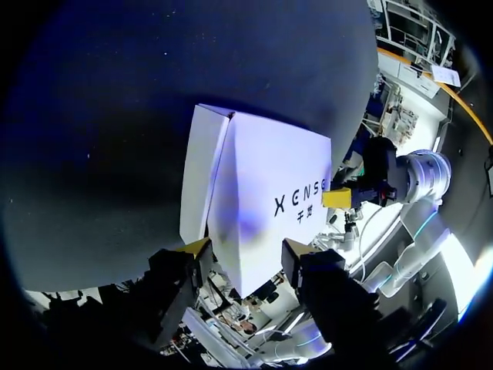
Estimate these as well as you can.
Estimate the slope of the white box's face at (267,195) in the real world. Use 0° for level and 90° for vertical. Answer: 26°
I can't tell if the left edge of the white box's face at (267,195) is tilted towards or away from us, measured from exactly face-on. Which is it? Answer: towards us
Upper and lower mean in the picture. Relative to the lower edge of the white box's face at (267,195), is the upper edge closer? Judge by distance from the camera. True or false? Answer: true
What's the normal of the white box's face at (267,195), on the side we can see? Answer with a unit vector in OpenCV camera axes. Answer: [0.70, 0.14, -0.70]
